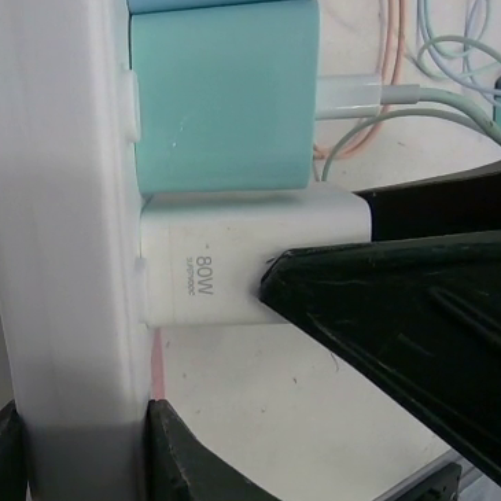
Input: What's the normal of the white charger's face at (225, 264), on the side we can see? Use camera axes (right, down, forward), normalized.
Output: x=0.22, y=0.18, z=-0.96
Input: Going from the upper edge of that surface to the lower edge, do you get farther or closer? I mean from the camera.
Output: Farther
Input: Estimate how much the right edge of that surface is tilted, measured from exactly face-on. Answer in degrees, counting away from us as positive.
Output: 10
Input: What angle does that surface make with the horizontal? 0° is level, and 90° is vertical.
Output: 41°
